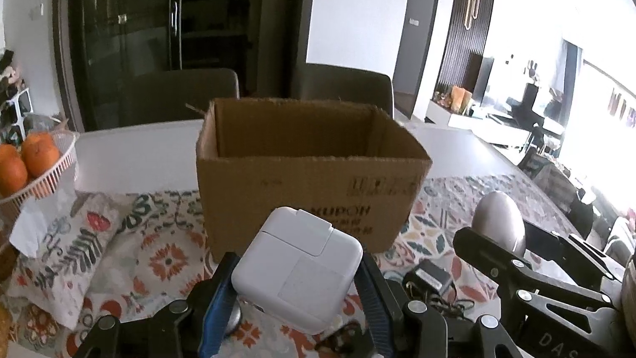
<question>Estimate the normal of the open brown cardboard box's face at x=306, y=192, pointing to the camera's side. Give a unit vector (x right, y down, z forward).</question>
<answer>x=0.22, y=0.59, z=-0.78</answer>
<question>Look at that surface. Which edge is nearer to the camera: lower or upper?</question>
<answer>upper</answer>
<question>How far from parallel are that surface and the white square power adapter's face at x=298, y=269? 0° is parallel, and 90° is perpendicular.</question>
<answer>70°</answer>
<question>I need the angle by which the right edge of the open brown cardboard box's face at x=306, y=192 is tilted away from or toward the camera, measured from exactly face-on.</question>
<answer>away by 14°</answer>
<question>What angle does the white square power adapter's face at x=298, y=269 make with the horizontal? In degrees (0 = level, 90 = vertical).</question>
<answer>20°</answer>
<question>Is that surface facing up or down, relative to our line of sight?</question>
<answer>up</answer>
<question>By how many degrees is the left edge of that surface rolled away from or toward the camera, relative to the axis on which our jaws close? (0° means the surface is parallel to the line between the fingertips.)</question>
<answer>toward by 2°</answer>
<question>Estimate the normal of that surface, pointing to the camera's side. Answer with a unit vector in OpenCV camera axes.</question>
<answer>x=0.12, y=-0.56, z=-0.82</answer>
